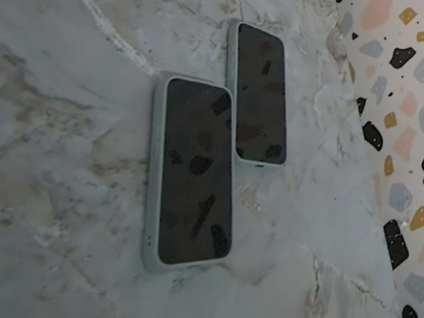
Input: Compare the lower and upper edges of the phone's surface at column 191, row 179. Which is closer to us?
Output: the lower edge
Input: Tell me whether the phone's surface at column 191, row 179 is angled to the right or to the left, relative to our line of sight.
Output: to the right
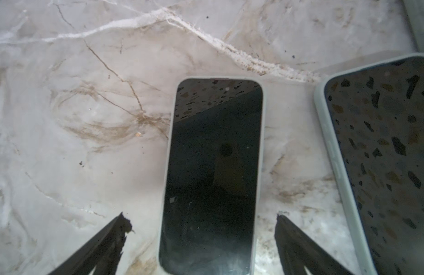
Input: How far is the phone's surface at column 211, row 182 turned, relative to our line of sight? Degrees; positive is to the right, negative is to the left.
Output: -5
